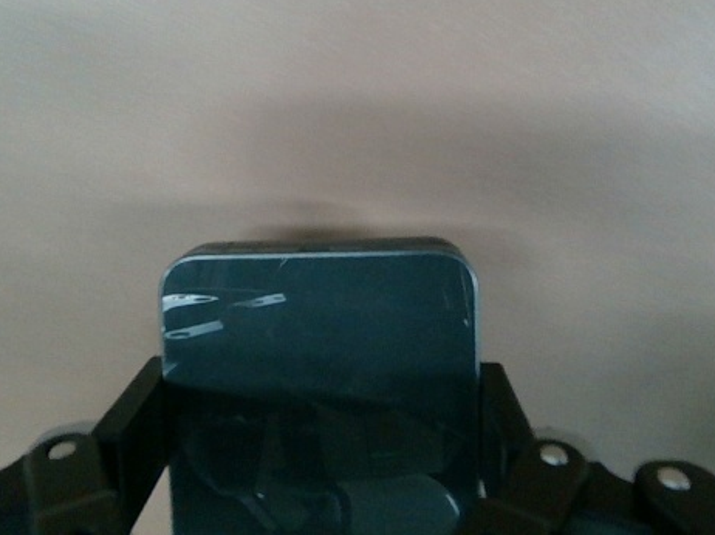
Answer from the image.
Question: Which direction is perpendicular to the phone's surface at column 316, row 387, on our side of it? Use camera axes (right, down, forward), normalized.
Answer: (-0.05, 0.17, -0.98)

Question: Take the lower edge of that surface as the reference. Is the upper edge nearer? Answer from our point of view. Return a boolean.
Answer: true

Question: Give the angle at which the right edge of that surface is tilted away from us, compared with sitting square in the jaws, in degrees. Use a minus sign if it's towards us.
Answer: -2

